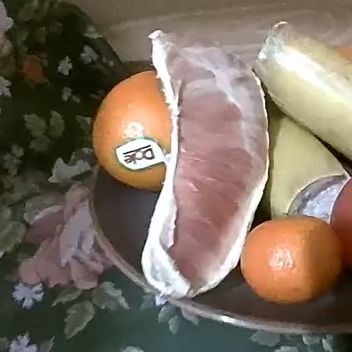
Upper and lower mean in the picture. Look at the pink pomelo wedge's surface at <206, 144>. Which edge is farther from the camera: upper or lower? the upper edge
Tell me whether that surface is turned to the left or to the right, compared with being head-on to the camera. to the right
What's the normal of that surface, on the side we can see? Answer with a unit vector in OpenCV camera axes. [0.31, -0.42, -0.85]
